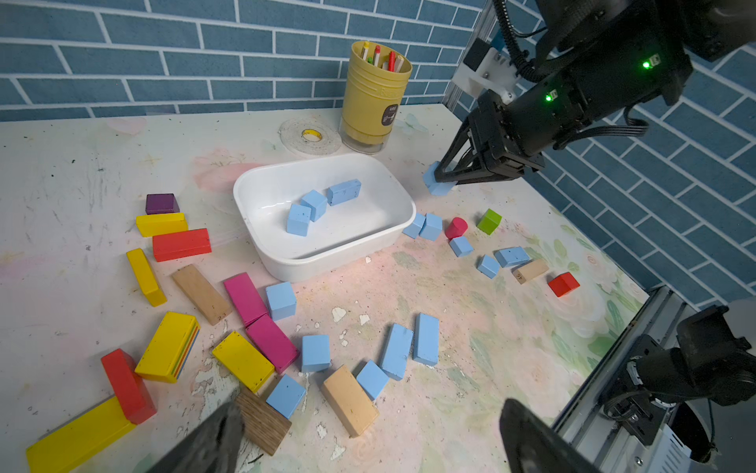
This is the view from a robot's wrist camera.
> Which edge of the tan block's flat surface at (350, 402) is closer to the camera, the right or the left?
the left edge
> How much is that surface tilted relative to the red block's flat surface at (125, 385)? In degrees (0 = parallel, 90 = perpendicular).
3°
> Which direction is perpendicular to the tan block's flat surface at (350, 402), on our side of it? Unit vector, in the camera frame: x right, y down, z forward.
(0.28, -0.64, -0.71)
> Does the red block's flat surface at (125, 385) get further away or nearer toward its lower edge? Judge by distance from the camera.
nearer
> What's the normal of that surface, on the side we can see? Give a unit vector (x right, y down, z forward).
(0.30, -0.61, -0.74)
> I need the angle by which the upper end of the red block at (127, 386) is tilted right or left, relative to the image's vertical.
left by 25°
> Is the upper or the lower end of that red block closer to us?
the lower end
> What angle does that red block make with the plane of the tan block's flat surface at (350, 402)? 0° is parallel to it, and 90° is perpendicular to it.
4°
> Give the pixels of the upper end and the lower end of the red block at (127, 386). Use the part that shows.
(111, 352) and (144, 421)
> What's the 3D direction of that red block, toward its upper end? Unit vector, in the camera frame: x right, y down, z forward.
(-0.66, -0.69, 0.28)
